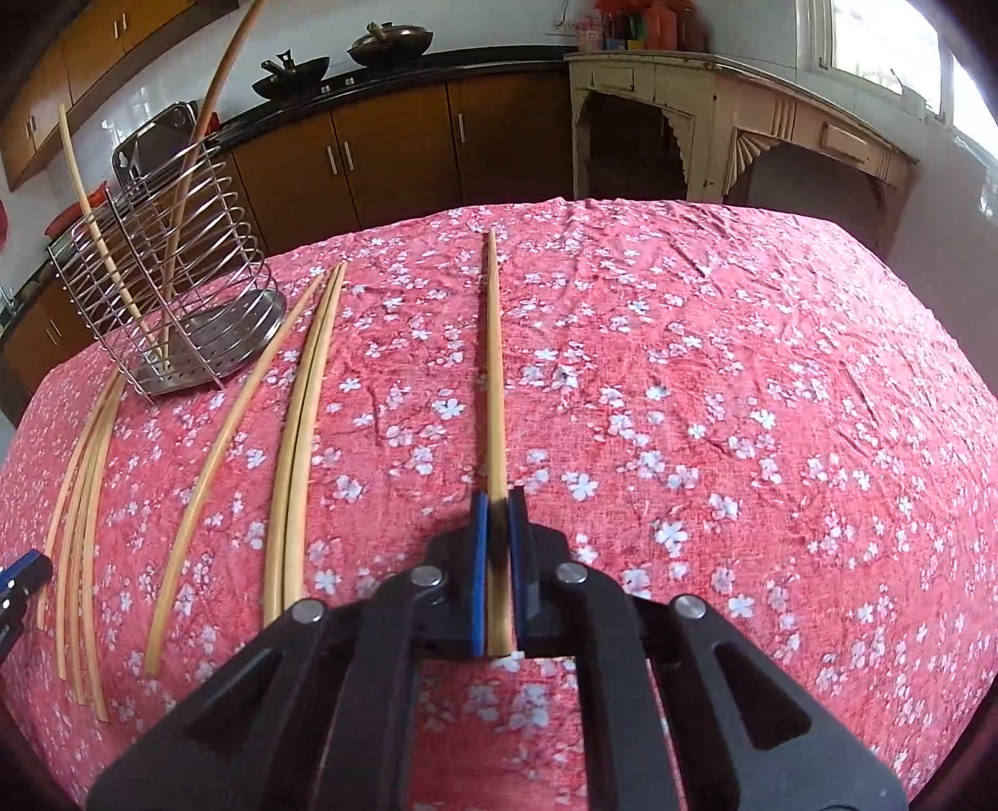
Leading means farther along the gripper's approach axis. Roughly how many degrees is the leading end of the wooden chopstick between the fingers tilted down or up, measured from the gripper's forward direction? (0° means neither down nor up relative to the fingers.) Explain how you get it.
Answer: Ends: upper (493, 229); lower (500, 656)
Axis, lower to upper (right, down, forward): (-0.02, -0.76, 0.65)
Fingers: (0.00, -0.25, 0.97)
Result: up by 35°
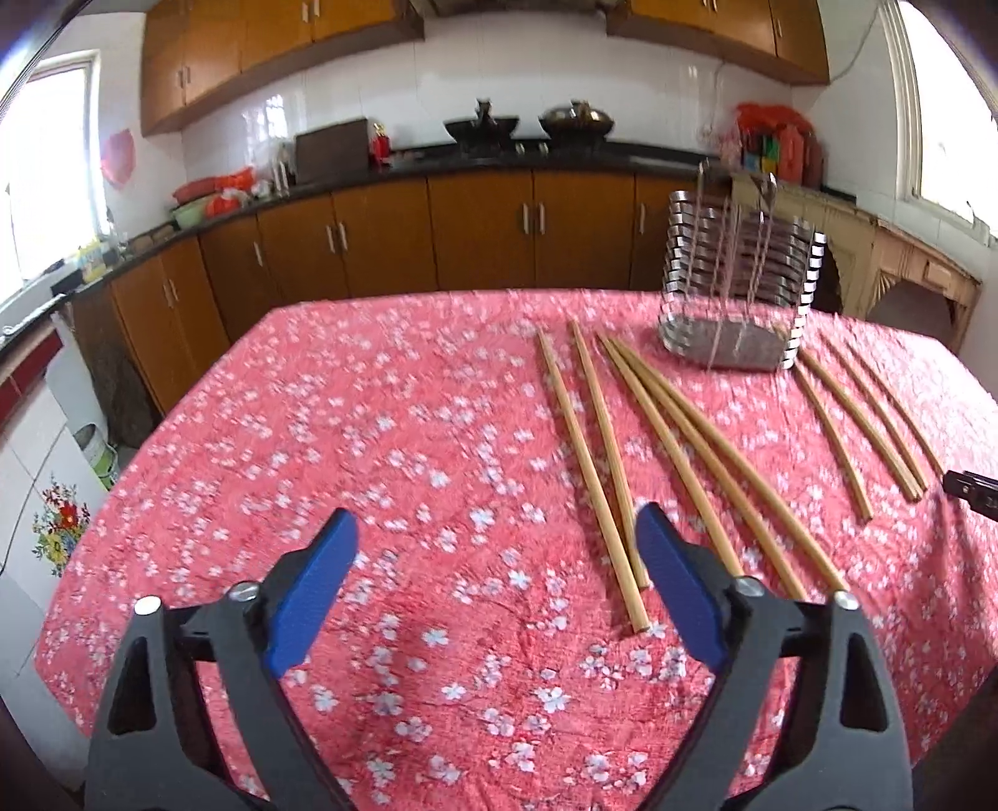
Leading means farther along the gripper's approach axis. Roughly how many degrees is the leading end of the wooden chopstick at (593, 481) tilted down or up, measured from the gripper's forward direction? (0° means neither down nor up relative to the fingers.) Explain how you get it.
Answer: Ends: upper (538, 332); lower (640, 631)
Axis, lower to upper (right, down, forward): (-0.09, -0.60, 0.80)
Fingers: (-0.01, -0.27, 0.96)
Result: up by 21°
